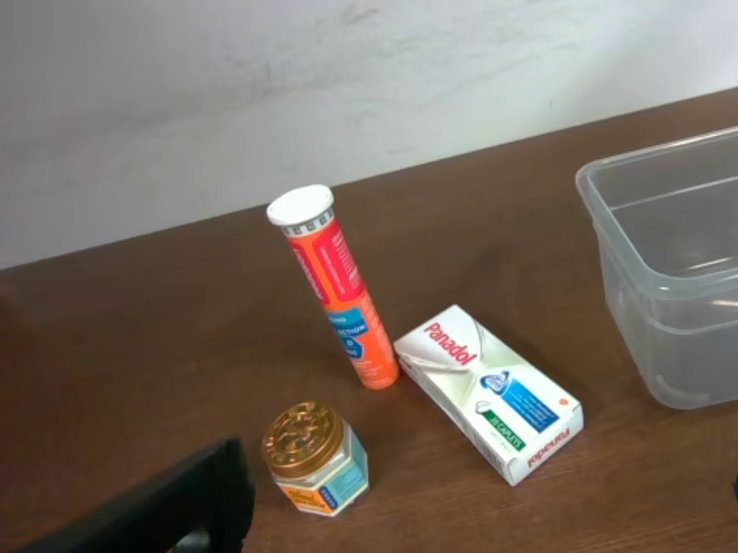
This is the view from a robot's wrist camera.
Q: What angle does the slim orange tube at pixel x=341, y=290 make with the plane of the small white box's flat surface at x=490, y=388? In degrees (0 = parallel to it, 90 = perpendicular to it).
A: 88°
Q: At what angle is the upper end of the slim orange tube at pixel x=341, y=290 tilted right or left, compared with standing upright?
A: left by 1°
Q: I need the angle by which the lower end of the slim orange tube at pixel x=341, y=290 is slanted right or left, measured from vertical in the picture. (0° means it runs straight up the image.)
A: right by 27°
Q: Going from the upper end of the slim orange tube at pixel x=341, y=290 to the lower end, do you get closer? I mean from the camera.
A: no
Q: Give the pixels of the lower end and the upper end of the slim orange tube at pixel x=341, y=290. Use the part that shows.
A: x=389, y=384 and x=291, y=190
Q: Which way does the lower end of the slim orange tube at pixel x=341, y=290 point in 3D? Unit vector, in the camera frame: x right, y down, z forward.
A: x=0.32, y=0.75, z=0.58
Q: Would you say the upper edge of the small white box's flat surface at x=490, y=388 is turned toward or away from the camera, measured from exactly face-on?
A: away
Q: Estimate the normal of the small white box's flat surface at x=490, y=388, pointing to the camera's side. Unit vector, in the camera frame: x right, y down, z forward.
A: x=-0.32, y=-0.77, z=-0.56
